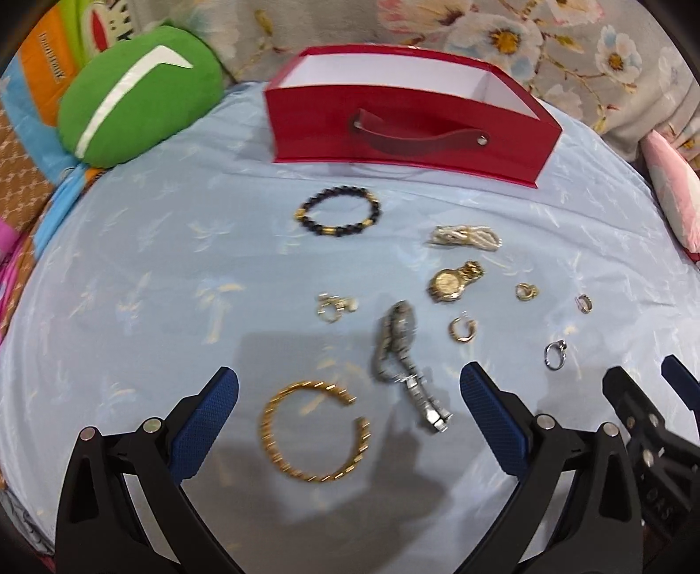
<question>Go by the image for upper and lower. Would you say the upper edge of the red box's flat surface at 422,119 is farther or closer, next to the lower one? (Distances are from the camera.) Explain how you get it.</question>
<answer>Normal (right, down, forward): (-0.07, 0.88, -0.48)
Result: closer</answer>
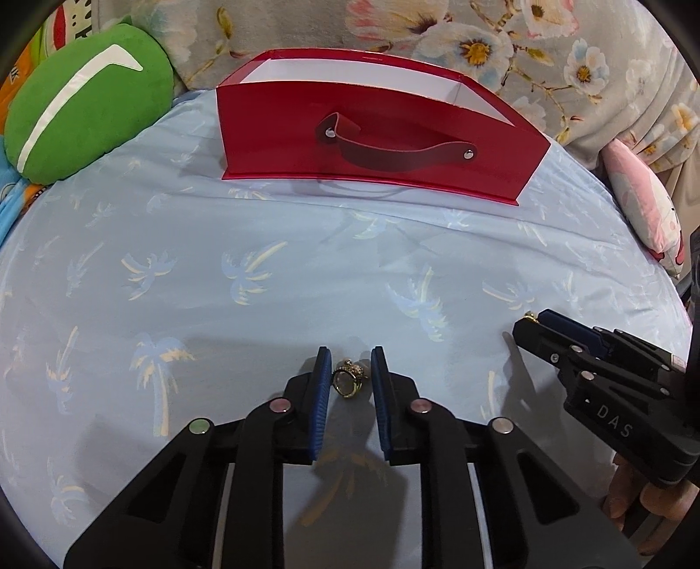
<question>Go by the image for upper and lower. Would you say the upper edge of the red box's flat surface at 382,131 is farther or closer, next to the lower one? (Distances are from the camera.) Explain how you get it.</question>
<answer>Normal (right, down, forward): (0.07, 0.84, -0.54)
Result: closer</answer>
